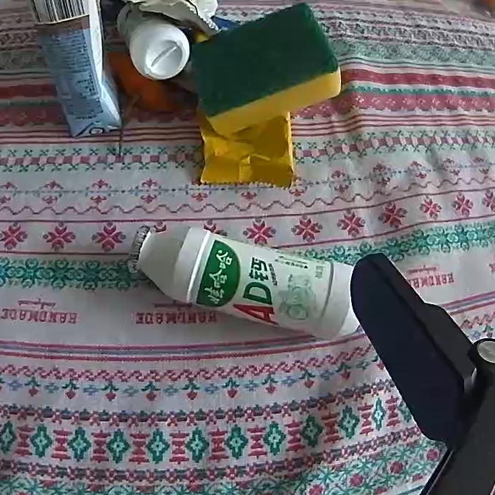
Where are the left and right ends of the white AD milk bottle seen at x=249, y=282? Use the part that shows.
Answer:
x=132, y=246 and x=368, y=312
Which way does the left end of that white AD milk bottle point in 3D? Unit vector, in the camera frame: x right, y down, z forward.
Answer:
[-0.96, -0.28, 0.02]
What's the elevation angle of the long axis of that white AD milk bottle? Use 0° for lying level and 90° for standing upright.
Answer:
1°
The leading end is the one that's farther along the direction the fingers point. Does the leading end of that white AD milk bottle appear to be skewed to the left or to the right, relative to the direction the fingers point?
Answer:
left
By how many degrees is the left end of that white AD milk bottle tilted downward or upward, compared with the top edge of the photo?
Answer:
16° up
